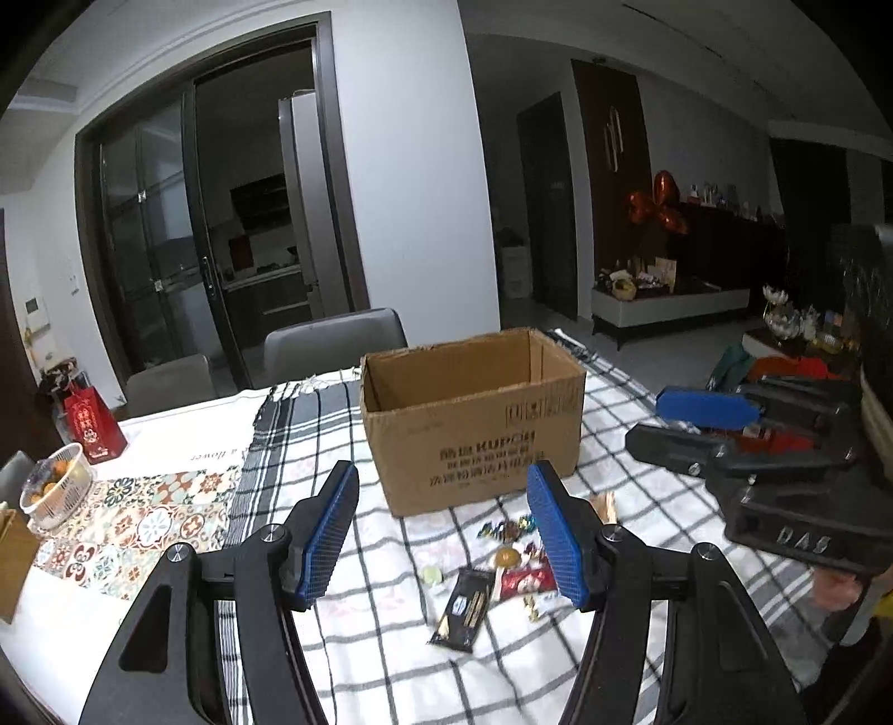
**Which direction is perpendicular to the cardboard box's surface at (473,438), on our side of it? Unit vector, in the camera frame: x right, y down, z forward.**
(0.19, 0.42, -0.89)

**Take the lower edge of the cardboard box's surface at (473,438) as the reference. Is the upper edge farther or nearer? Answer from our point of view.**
Nearer

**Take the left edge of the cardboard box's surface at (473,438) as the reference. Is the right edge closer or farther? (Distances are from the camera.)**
Farther

